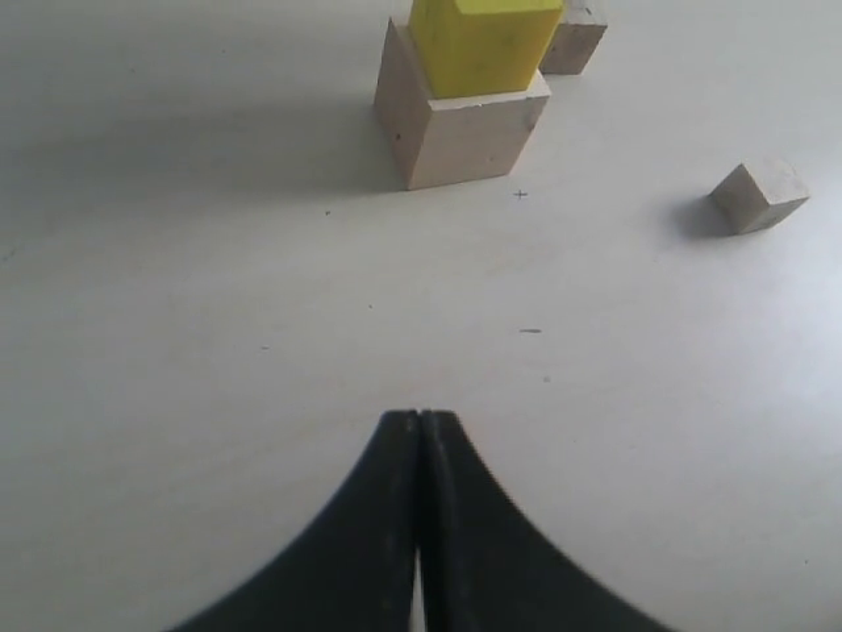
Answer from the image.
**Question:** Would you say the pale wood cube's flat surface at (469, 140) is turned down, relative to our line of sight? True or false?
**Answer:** True

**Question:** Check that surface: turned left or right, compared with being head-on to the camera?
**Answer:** Right

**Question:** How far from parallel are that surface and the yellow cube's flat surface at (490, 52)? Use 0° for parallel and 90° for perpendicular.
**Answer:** 3°

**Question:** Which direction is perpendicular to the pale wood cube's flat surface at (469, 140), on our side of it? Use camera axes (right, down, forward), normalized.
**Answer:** [0.32, 0.88, -0.34]

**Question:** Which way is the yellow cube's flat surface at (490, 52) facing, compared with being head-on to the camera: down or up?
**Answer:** Down

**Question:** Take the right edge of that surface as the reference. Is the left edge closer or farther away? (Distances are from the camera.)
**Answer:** Closer

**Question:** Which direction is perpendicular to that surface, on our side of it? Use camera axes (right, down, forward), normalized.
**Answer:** [0.28, 0.89, -0.35]

